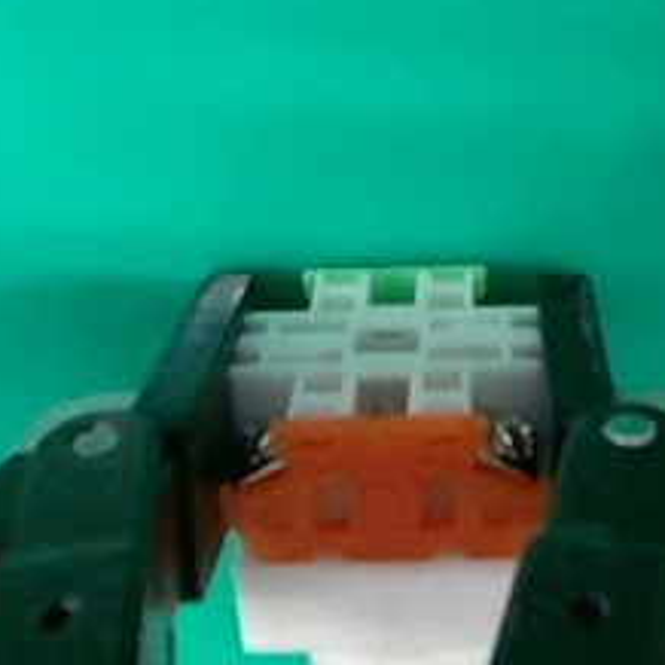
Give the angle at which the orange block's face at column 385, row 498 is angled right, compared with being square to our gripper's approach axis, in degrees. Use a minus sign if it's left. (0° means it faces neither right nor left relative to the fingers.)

-2

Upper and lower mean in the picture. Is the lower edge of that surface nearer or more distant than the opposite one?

more distant

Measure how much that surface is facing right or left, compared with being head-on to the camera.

7 degrees left

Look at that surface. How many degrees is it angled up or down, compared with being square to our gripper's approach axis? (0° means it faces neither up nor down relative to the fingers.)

2 degrees down

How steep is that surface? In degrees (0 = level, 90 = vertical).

11 degrees

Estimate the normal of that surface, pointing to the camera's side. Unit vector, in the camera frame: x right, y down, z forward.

x=-0.15, y=0.42, z=-0.90

